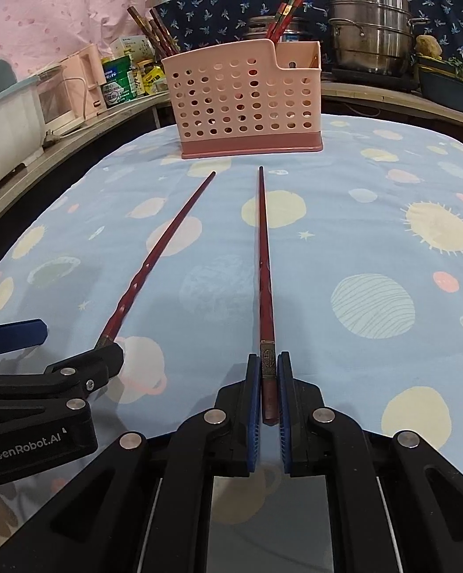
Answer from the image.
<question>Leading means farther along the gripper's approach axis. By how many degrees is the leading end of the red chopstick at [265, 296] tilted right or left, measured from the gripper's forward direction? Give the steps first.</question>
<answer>Ends: upper [260, 166]; lower [271, 425]
Axis, lower to upper (right, down, forward): x=0.05, y=-0.73, z=0.68
Fingers: x=0.14, y=-0.22, z=0.97
Result: 3° left</answer>
